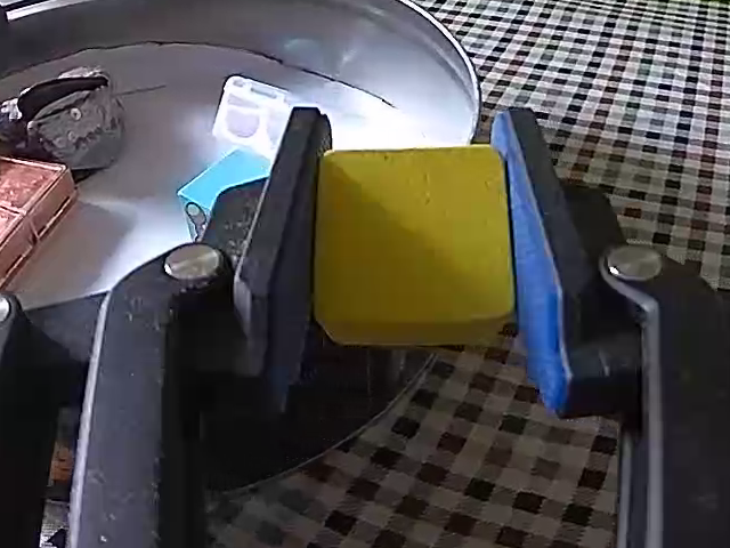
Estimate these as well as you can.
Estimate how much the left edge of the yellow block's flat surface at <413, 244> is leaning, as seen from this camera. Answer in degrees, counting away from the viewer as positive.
1
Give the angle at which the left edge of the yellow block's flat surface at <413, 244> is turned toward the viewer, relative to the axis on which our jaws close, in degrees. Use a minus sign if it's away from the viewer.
-2
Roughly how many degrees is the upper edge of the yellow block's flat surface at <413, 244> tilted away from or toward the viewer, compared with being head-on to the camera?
Away from the viewer by 15°.
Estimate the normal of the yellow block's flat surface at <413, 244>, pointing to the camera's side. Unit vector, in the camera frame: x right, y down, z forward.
x=-0.09, y=-0.23, z=-0.97
